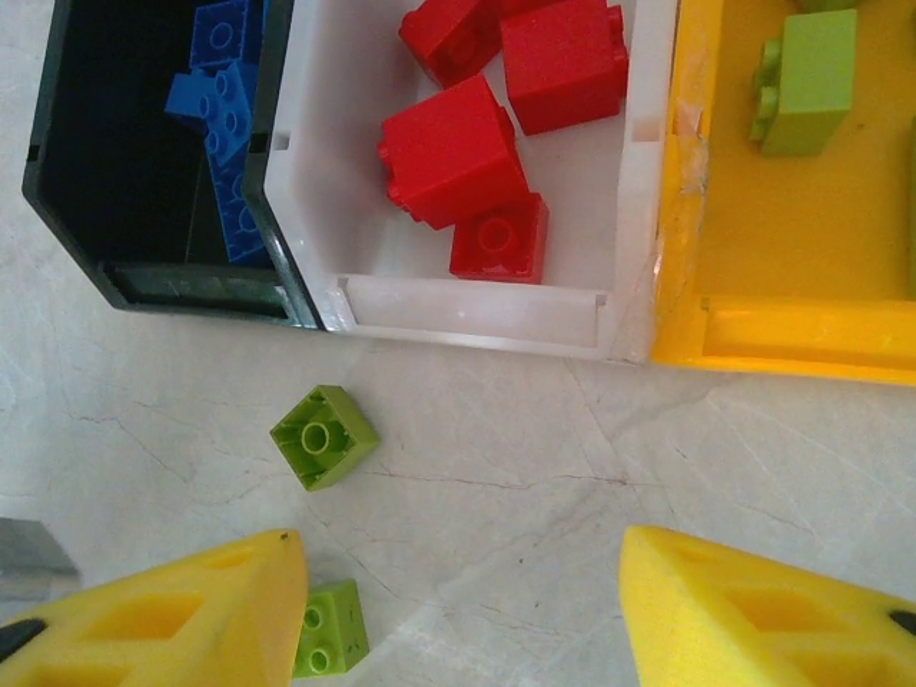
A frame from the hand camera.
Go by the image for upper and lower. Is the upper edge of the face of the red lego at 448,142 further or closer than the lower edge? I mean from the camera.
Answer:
further
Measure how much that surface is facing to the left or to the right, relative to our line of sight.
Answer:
22° to the left
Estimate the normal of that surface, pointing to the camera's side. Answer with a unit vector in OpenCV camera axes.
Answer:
x=-0.34, y=-0.07, z=-0.94
